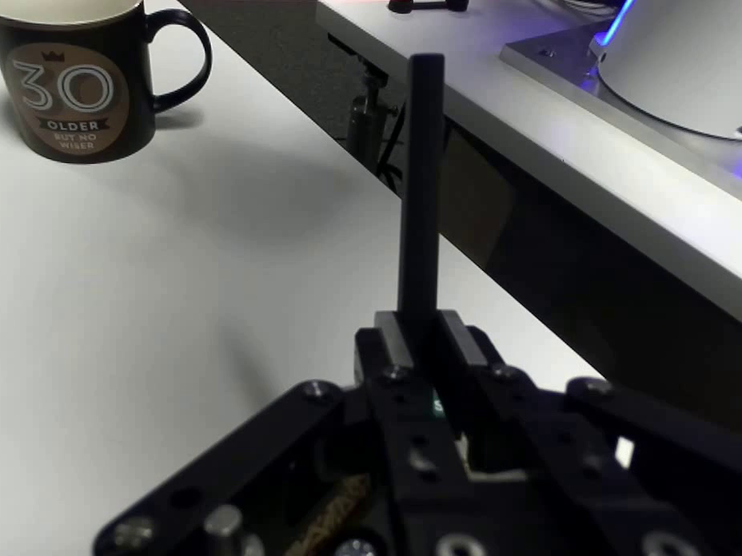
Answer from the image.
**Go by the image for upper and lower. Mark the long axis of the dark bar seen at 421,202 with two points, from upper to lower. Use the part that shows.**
426,54 and 417,338

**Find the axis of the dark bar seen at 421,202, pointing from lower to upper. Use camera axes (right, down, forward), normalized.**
(0.03, -1.00, -0.04)

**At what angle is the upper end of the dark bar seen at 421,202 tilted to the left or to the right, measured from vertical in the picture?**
2° right.

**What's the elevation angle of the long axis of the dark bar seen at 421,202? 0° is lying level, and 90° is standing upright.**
46°.

